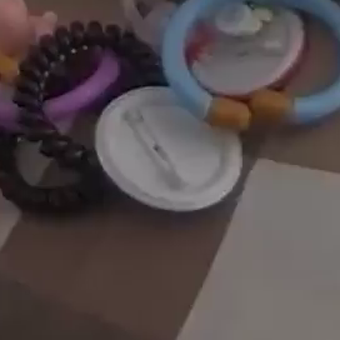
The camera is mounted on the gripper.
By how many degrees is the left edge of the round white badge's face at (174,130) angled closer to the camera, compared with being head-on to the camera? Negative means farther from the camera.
8

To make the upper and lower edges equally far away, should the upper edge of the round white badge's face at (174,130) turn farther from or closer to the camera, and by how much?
Turn it 29° closer to the camera.

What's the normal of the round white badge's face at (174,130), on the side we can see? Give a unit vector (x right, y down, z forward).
x=0.12, y=-0.43, z=-0.89

